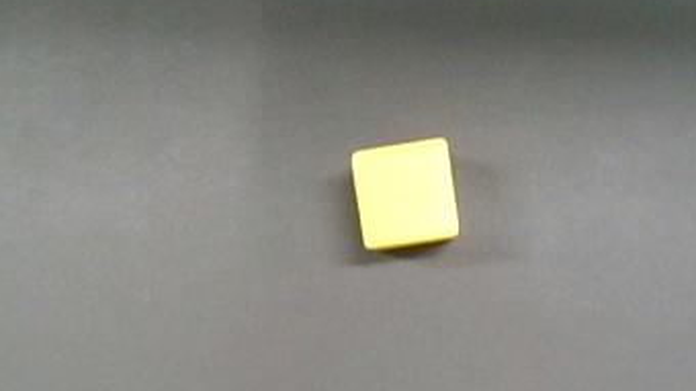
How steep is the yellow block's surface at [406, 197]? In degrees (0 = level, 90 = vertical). 2°
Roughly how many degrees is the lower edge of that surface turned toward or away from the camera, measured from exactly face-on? Toward by 5°
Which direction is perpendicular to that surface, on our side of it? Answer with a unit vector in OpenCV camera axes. (-0.05, -0.10, -0.99)
